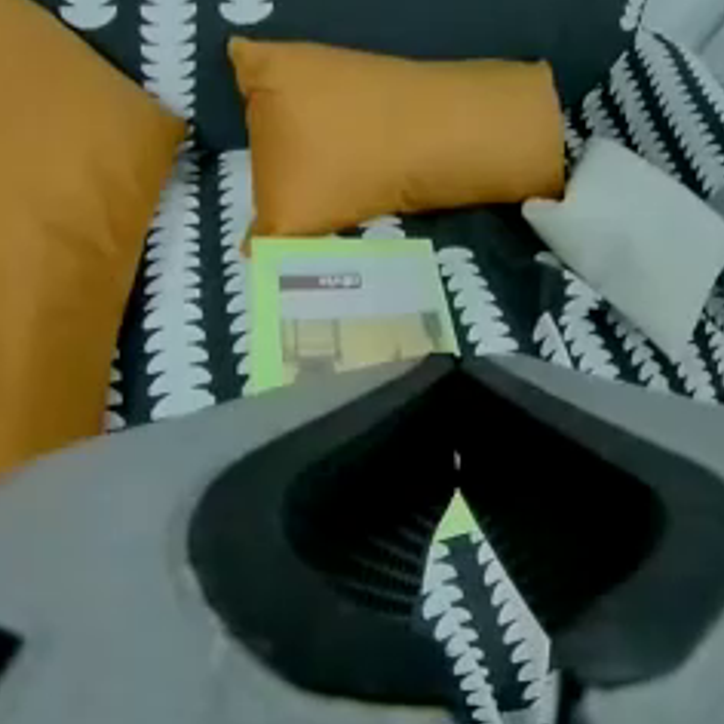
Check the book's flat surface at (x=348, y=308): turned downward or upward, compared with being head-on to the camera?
up
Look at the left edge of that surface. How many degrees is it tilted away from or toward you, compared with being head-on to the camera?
toward by 9°
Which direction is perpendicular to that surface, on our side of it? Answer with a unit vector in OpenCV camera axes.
[0.17, -0.26, -0.95]
